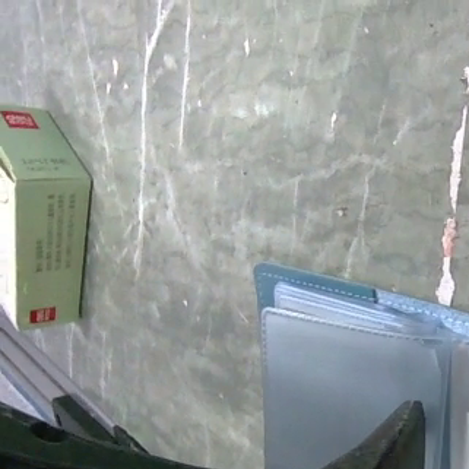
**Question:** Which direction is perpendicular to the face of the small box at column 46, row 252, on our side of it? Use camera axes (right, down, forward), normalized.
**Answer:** (0.42, 0.67, -0.61)

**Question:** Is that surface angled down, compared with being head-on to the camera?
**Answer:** Yes.

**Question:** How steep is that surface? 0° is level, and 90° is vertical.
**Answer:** 88°.

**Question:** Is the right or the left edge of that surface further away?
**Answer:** Right.

